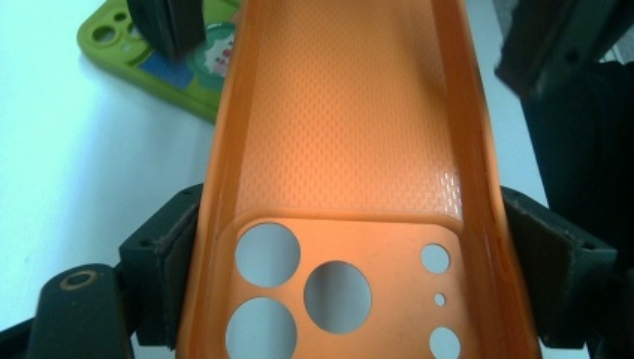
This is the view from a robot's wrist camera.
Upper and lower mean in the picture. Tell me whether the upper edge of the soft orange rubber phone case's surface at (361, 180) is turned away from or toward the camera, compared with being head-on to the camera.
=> away from the camera
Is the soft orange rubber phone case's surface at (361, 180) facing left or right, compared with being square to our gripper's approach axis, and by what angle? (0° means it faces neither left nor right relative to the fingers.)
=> 4 degrees right
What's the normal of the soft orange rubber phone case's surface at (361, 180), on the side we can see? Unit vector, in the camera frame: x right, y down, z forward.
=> [0.05, -0.43, -0.90]
